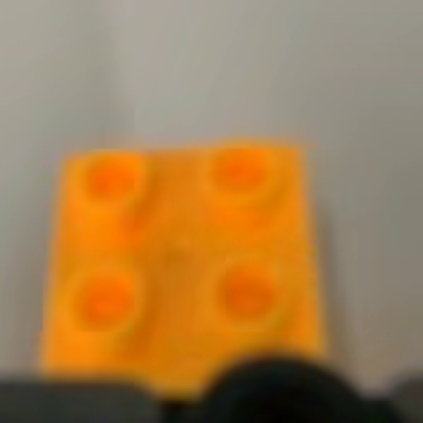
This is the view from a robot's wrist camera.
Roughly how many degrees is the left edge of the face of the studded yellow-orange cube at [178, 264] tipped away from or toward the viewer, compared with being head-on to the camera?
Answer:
away by 13 deg
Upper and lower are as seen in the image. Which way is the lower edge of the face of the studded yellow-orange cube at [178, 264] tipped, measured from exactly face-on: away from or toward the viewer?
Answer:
toward
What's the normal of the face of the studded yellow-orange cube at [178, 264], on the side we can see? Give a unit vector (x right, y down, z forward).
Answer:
(-0.20, -0.29, -0.94)
